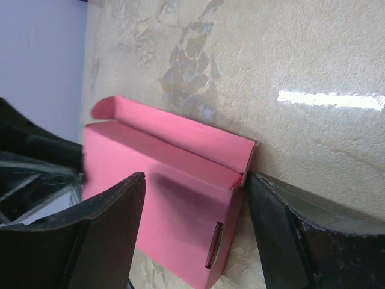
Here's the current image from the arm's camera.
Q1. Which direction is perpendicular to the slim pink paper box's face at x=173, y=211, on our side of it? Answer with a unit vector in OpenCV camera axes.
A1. x=-0.56, y=0.20, z=-0.81

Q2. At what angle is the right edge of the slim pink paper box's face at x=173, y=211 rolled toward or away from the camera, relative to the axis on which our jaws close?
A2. 33 degrees toward the camera

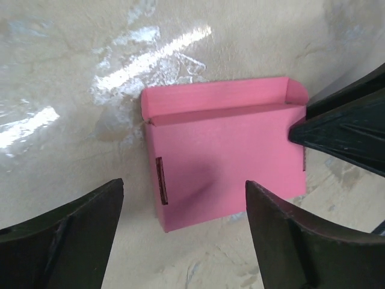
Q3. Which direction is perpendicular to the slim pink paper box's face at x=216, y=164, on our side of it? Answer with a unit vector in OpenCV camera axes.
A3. x=0.31, y=0.16, z=-0.94

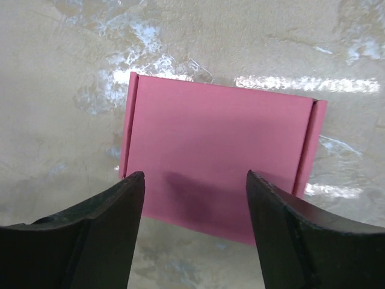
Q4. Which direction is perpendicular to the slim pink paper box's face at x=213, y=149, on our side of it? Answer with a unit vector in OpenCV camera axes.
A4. x=-0.26, y=0.08, z=-0.96

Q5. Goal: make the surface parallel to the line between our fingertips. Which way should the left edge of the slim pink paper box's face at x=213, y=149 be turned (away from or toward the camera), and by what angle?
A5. turn it 14 degrees toward the camera

